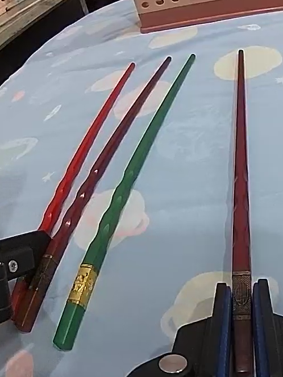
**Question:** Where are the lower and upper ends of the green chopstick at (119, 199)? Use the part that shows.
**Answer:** (60, 349) and (194, 55)

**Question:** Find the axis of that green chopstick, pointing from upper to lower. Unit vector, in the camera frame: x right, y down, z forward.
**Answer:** x=-0.31, y=0.73, z=-0.61

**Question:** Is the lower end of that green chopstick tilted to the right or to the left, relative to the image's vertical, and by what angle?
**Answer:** 24° left

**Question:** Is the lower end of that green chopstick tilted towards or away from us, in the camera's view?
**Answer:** towards

